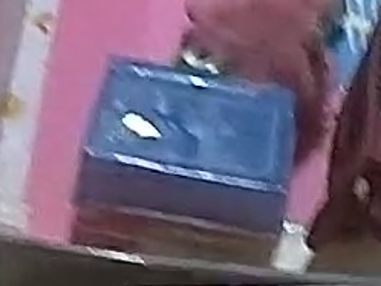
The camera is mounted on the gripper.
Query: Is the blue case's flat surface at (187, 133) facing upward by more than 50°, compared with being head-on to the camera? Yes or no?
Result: no
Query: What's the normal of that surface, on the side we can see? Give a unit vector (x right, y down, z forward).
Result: (0.10, -0.57, -0.81)
